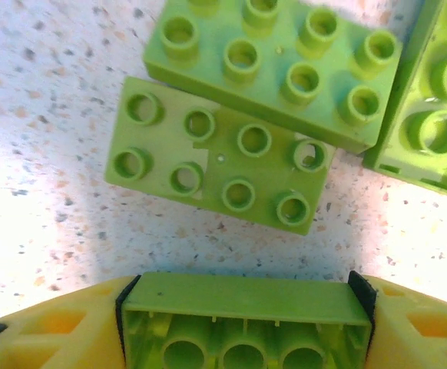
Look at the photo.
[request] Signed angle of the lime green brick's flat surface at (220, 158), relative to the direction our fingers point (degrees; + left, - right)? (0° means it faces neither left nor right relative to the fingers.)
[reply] -1
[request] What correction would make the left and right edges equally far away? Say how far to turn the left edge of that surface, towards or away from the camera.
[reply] turn it towards the camera by 4 degrees
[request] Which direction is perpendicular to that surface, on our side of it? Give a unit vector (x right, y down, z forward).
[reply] x=-0.05, y=0.15, z=-0.99
